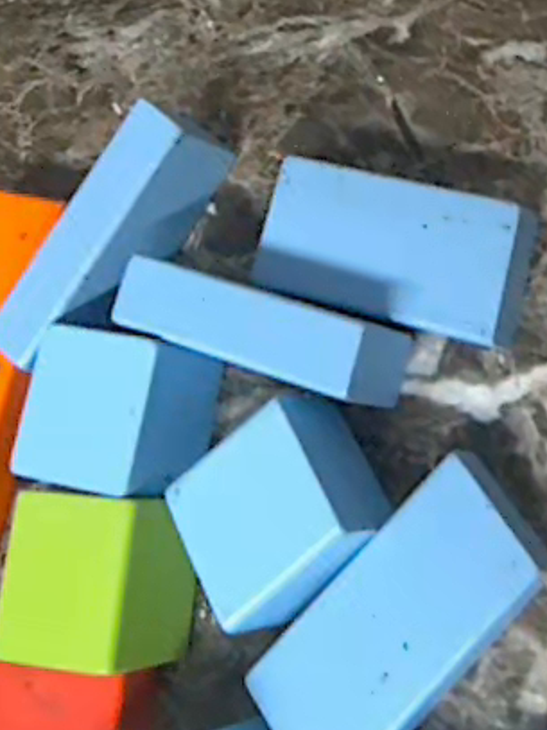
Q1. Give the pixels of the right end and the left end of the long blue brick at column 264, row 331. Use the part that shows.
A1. column 405, row 379 and column 121, row 283

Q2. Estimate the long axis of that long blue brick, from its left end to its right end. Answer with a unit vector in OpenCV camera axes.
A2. (0.85, 0.29, -0.44)

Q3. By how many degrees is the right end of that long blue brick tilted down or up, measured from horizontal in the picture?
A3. Down by 19°

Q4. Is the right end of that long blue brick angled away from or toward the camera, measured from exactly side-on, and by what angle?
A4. Toward by 27°

